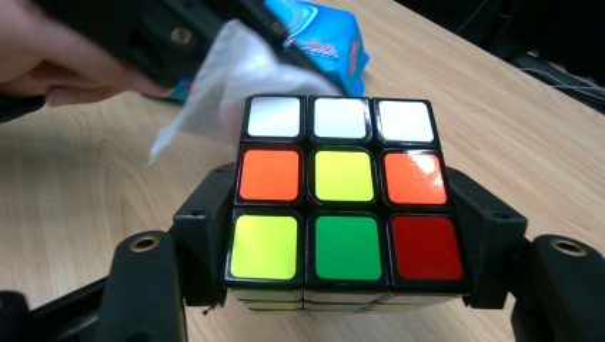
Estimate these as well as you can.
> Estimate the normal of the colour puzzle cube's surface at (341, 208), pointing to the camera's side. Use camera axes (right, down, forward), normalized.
x=0.01, y=-0.47, z=-0.88
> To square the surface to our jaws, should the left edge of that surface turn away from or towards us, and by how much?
0 degrees
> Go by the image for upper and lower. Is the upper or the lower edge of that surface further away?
the upper edge
